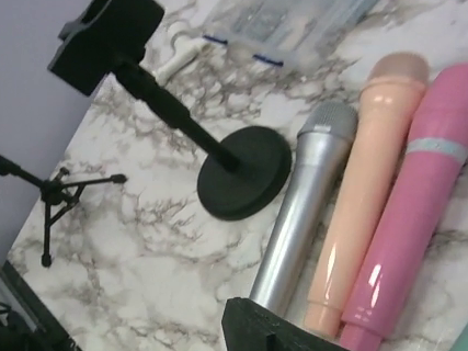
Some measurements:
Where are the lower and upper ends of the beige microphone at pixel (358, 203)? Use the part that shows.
(318, 334) and (403, 53)
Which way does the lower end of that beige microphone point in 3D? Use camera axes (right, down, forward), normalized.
(-0.29, 0.90, -0.33)
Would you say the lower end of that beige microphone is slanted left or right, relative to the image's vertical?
Left.
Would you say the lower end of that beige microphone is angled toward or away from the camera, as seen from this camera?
Toward the camera.
